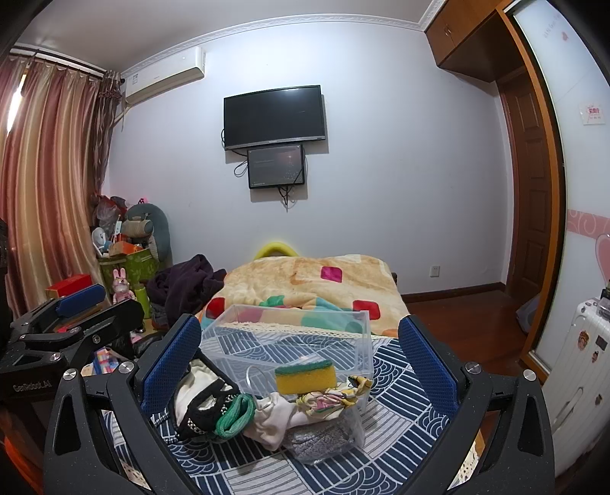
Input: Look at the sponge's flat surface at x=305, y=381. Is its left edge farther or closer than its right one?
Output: farther
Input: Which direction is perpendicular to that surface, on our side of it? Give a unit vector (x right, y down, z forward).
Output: (-0.19, -0.30, -0.93)
